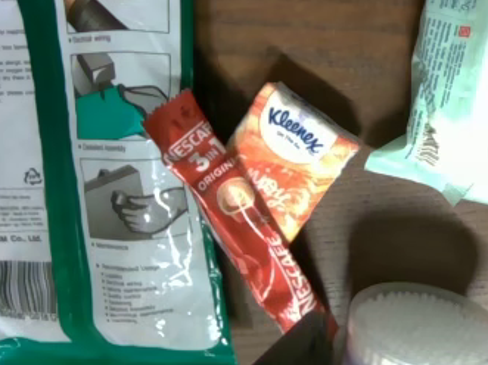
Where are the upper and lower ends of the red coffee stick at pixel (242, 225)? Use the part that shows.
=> (162, 101) and (318, 344)
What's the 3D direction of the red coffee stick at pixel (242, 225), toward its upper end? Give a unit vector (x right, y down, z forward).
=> (-0.48, -0.83, -0.30)
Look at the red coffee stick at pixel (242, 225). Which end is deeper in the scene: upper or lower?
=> Lower.
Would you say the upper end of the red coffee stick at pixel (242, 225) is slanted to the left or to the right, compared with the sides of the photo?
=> Left.
